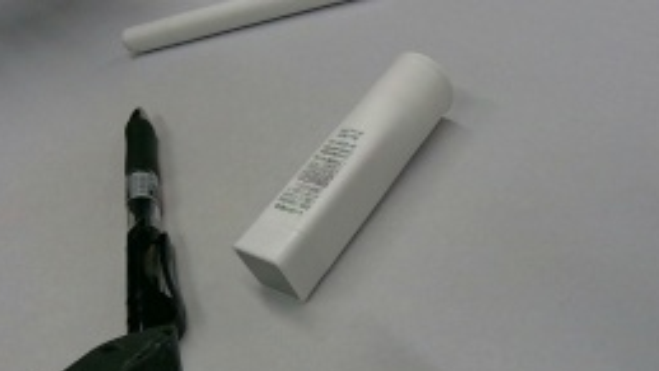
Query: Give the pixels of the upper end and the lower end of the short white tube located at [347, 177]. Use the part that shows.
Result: [437, 65] and [262, 283]
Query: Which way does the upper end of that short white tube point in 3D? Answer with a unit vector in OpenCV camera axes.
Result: x=0.57, y=-0.70, z=0.43
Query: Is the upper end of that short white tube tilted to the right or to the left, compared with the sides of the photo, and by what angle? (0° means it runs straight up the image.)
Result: Right by 39°
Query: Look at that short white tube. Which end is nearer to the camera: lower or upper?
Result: Lower
